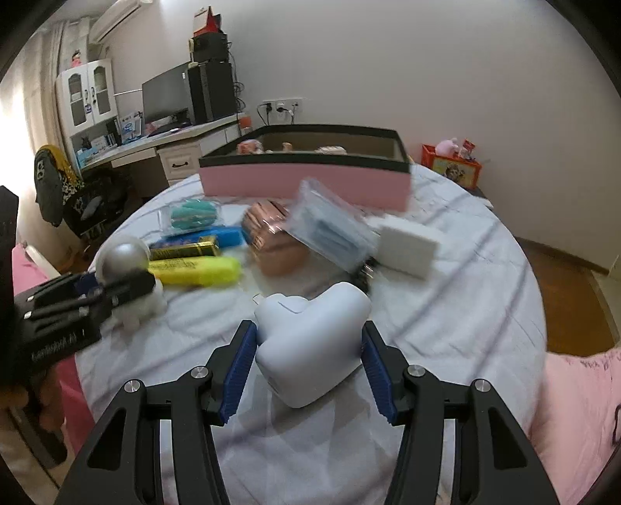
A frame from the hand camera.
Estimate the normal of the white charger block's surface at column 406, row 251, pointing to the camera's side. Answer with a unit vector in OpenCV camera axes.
(-0.44, 0.50, -0.74)

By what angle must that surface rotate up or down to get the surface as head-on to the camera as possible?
turn it up by 30 deg

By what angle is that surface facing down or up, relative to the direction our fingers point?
down by 23 deg

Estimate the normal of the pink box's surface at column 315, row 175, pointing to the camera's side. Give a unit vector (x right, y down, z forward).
(-0.26, 0.58, -0.77)

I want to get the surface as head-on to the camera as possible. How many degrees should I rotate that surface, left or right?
turn it right by 14 deg

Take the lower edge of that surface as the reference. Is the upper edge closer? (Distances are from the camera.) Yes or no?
yes

